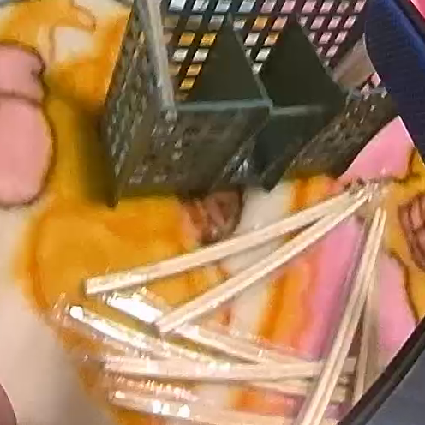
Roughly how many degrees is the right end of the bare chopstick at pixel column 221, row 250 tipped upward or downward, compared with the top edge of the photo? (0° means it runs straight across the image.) 19 deg up
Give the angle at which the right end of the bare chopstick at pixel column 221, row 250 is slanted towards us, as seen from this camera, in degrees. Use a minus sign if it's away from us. -30
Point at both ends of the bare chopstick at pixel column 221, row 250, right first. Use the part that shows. column 354, row 194 and column 82, row 289
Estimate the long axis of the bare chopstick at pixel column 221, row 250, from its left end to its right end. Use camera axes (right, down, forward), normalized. [0.84, -0.27, 0.47]
